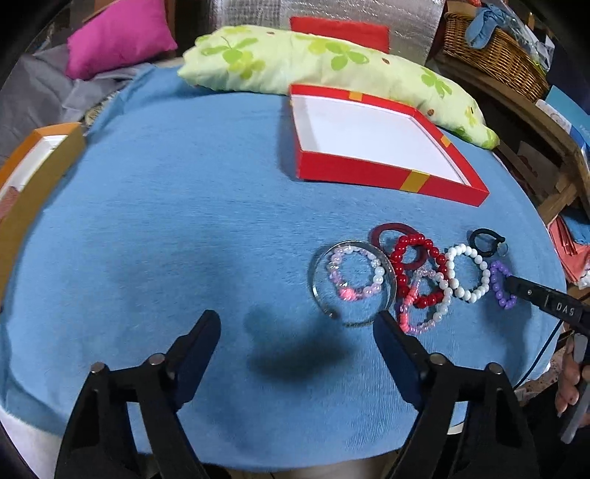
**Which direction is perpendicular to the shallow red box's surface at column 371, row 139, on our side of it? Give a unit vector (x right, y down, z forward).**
(0.09, -0.57, -0.82)

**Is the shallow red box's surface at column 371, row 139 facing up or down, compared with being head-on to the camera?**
up

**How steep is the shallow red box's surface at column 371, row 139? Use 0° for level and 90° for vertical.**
1 degree

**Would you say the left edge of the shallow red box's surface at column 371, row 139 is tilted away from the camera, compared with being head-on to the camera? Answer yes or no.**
no

